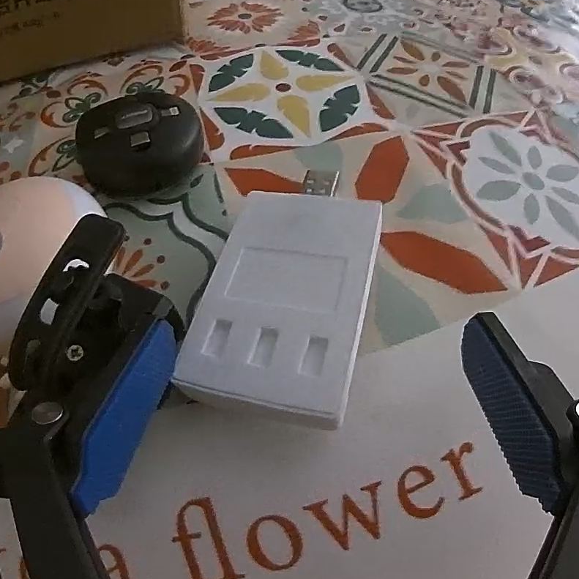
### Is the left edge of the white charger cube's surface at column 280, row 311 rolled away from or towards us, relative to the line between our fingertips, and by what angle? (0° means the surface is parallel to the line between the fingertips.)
Away from us by 3°

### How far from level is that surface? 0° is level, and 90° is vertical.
6°

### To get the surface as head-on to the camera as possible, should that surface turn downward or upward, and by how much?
Turn it downward by 30°

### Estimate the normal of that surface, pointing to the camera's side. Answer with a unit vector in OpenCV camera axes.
(-0.10, -0.54, -0.83)

